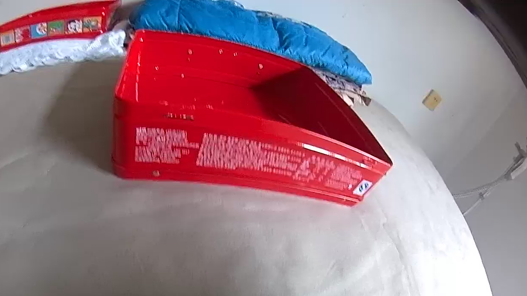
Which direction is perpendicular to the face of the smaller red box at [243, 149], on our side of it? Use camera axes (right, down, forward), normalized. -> (0.26, 0.61, -0.75)
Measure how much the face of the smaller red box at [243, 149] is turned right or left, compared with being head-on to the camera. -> 16 deg right
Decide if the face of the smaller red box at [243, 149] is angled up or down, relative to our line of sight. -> down
